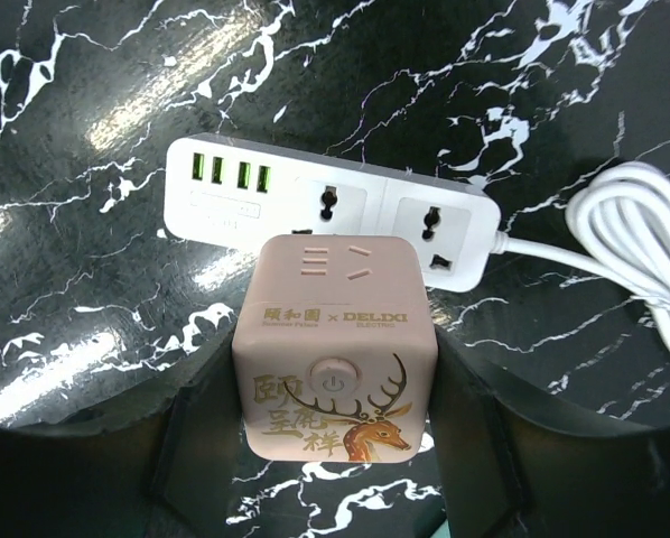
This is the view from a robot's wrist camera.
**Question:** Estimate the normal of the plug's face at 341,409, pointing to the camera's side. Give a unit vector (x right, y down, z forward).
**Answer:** [-0.02, 0.44, -0.90]

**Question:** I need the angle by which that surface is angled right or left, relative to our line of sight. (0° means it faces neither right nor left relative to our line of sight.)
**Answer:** 0 degrees

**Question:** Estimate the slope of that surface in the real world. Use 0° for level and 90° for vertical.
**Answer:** 6 degrees

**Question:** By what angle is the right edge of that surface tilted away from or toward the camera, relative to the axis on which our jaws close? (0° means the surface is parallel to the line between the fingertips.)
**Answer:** 0 degrees

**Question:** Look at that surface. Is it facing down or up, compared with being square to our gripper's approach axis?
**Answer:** up

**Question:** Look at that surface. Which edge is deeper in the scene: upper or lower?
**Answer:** lower

